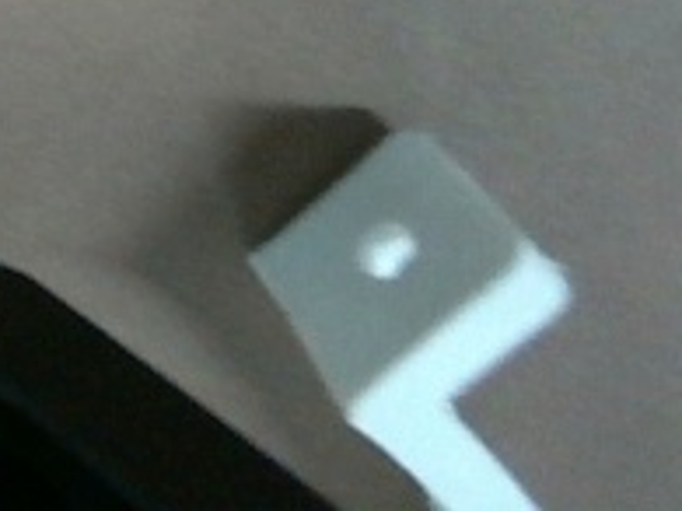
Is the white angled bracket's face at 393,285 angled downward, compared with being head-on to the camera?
no

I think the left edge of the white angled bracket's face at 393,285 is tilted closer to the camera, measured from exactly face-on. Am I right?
no

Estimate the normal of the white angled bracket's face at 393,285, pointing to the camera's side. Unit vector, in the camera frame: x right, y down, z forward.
x=-0.57, y=-0.50, z=-0.66

